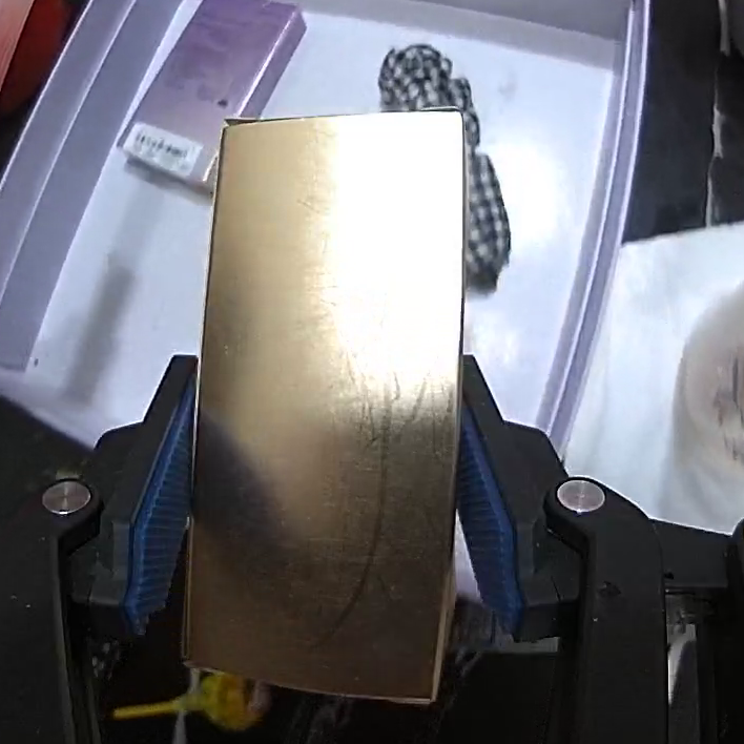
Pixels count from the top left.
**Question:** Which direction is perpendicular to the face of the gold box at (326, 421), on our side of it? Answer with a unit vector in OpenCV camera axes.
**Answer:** (-0.12, -0.06, -0.99)

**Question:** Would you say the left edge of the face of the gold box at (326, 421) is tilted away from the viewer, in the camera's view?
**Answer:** Yes

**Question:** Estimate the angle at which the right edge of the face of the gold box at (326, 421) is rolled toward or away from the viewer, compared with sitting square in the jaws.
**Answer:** 11° toward the viewer

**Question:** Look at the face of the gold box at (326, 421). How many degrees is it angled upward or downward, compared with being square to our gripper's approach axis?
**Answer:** 34° upward

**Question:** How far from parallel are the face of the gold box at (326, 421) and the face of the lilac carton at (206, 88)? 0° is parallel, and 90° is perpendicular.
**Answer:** 2°

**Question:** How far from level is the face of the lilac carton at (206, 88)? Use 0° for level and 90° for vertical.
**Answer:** 2°

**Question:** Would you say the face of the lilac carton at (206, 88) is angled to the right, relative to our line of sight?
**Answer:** No

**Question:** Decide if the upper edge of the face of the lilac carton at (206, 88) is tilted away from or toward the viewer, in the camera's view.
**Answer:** Away from the viewer

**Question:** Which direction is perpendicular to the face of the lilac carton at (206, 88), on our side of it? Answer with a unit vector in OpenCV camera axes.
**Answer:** (-0.14, -0.08, -0.99)

